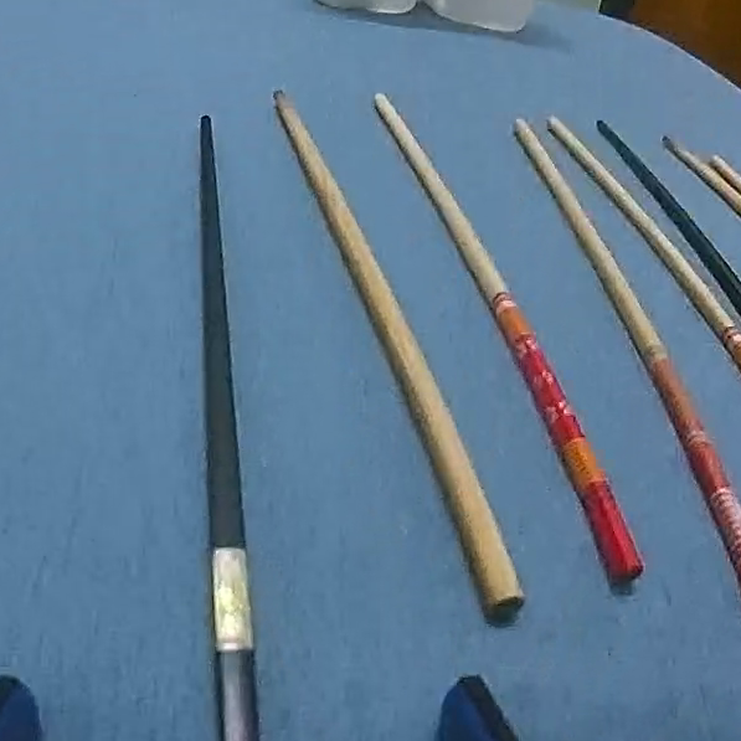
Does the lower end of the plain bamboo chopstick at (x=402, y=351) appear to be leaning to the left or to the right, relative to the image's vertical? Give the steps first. Ends: lower (x=511, y=616); upper (x=274, y=96)
Result: right
